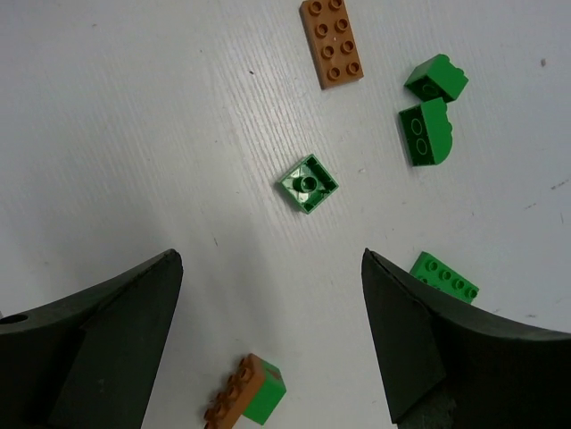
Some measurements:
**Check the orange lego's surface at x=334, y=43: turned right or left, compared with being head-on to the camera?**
Right.

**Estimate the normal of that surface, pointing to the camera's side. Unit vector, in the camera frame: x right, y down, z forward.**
(0.18, 0.09, -0.98)

